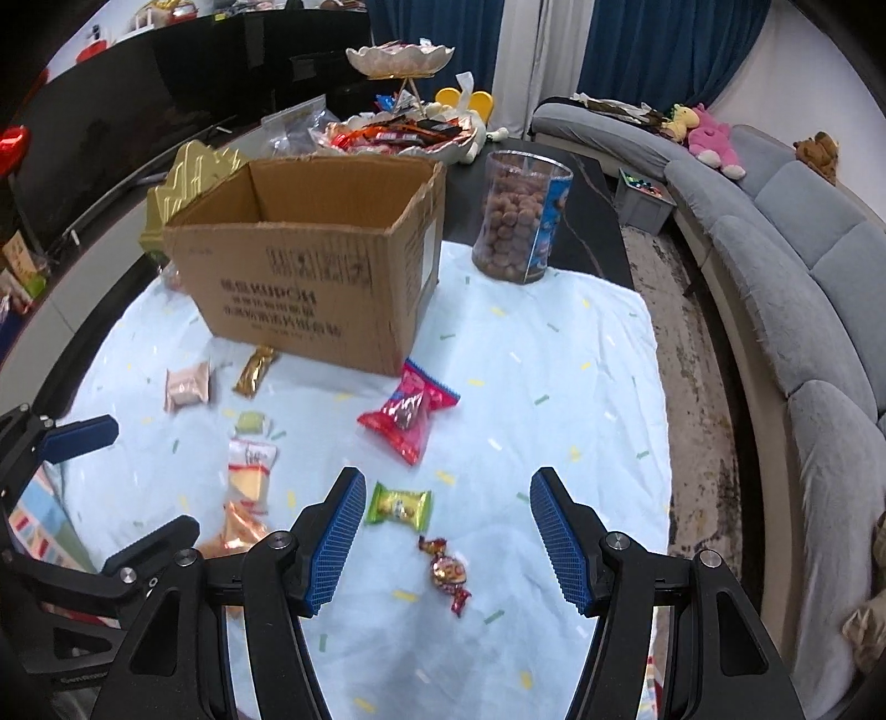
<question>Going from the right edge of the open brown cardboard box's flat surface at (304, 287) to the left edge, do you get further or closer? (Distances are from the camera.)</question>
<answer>Further.</answer>
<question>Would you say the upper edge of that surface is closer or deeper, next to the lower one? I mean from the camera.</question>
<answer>Closer.</answer>
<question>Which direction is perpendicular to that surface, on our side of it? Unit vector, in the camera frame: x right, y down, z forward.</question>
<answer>(-0.23, 0.77, -0.60)</answer>
